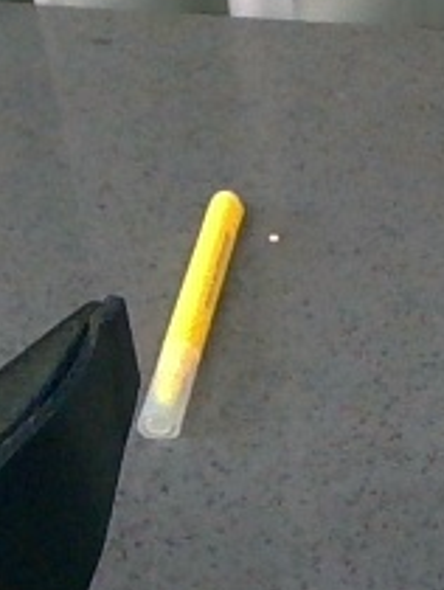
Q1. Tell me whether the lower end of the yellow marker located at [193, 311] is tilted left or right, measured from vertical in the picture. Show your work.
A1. Ends: lower [154, 437]; upper [231, 192]
Result: Left

